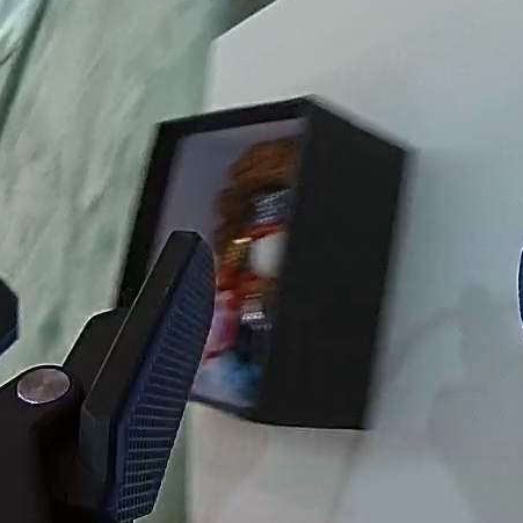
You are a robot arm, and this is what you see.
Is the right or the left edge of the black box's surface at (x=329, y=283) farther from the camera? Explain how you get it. Normal (right, down, forward): x=0.64, y=0.05, z=-0.77
Result: The right edge
